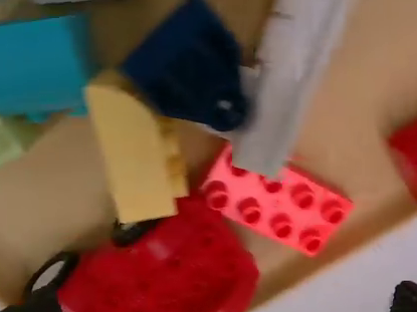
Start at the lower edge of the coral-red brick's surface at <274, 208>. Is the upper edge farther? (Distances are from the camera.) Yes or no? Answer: no
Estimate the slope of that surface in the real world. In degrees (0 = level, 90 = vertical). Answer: 4°
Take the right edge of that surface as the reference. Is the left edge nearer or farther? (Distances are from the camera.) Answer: nearer
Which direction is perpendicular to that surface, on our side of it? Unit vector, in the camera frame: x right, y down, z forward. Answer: x=0.13, y=0.32, z=-0.94
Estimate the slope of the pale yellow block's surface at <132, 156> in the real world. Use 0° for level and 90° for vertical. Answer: 3°
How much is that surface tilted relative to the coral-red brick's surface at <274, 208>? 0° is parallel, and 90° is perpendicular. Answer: 7°
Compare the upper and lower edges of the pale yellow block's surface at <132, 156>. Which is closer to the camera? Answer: the upper edge
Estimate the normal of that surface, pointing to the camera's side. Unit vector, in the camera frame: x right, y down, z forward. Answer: x=0.04, y=0.39, z=-0.92
